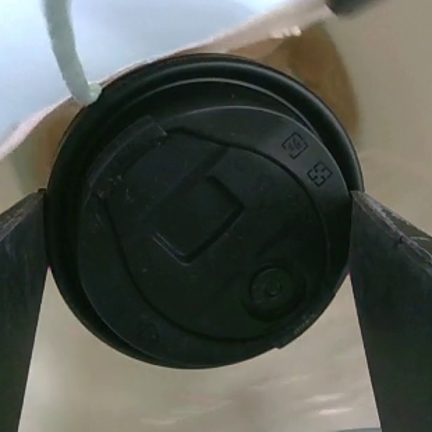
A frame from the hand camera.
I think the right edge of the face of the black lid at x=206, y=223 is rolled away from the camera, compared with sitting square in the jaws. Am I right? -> Yes.
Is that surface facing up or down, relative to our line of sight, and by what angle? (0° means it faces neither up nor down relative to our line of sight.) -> Down by 18 degrees.
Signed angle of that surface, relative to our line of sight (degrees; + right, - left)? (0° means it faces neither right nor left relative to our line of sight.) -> 9
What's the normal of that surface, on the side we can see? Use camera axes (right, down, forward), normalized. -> x=0.17, y=0.28, z=-0.94
